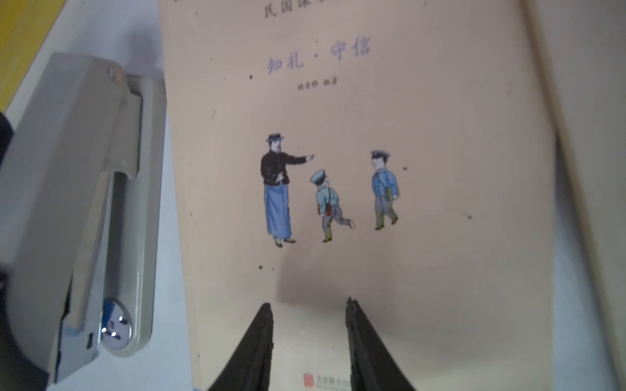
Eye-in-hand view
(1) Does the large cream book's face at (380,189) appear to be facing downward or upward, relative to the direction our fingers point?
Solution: upward
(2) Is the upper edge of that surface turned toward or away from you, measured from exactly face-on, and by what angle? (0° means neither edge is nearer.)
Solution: 3° toward me
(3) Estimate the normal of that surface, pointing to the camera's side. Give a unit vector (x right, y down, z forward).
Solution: (-0.24, 0.08, -0.97)
